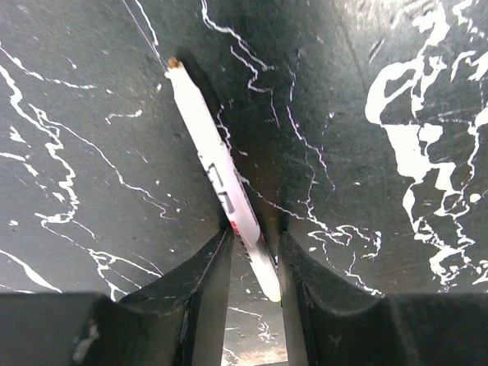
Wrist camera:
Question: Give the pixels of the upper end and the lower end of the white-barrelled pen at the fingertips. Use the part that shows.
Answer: (169, 58) and (279, 300)

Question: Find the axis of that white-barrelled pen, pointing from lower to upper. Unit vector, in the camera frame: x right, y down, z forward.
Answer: (-0.31, -0.75, -0.59)

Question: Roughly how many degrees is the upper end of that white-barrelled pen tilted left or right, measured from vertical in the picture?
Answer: Left by 25°

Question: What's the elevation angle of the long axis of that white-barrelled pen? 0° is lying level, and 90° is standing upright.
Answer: 3°

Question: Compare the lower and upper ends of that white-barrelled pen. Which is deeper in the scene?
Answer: The lower end

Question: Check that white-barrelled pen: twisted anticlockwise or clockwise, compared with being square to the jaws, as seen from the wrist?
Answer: Anticlockwise

